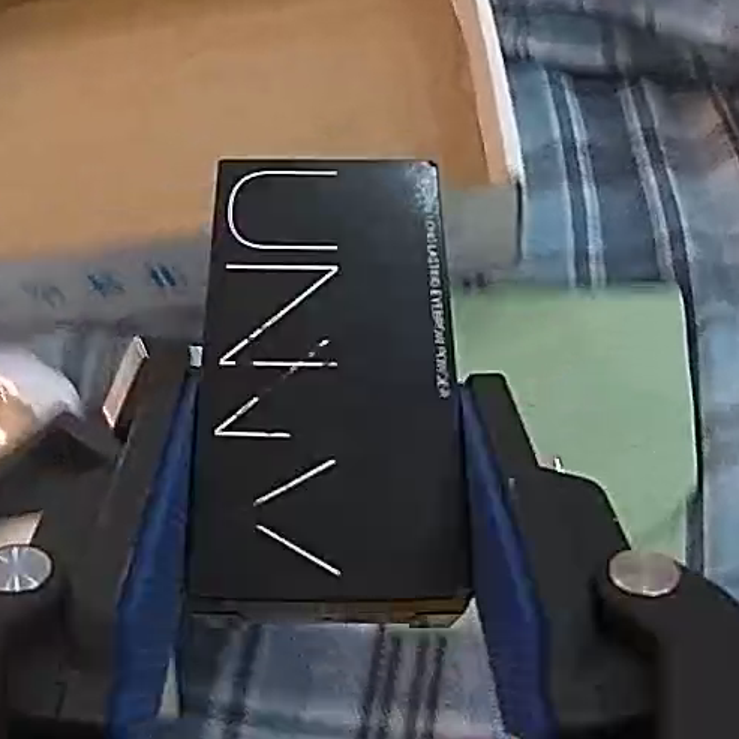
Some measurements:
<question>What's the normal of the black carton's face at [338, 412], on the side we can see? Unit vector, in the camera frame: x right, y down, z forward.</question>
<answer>[0.04, -0.44, -0.90]</answer>
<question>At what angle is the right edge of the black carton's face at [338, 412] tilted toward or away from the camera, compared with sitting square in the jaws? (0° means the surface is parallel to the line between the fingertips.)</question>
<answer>toward by 1°</answer>
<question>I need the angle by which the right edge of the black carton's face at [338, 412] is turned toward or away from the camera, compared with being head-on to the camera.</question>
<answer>away by 1°</answer>
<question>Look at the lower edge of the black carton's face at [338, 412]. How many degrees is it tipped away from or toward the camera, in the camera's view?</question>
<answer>toward by 23°</answer>
